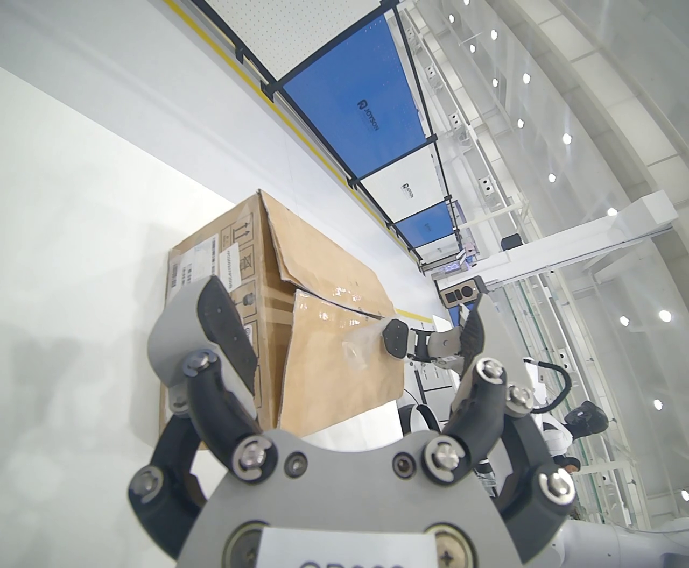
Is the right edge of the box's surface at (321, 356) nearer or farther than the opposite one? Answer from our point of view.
Farther.
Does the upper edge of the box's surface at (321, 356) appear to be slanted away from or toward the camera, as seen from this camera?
Away.
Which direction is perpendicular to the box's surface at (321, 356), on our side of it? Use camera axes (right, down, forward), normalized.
[0.83, -0.30, -0.47]
